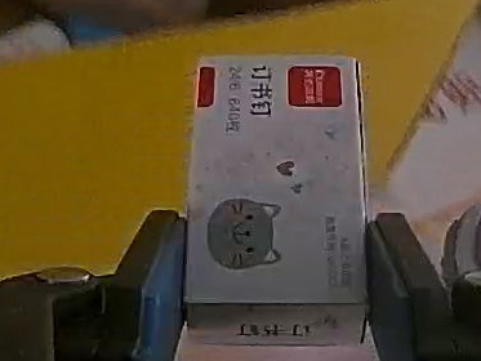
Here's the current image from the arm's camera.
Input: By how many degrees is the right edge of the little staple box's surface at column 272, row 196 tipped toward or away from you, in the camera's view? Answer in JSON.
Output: {"direction": "away", "degrees": 1}
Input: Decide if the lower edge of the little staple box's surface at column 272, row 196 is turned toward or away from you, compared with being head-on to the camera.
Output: Toward
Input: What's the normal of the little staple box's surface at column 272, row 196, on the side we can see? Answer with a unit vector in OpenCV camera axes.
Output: [0.00, -0.57, -0.82]
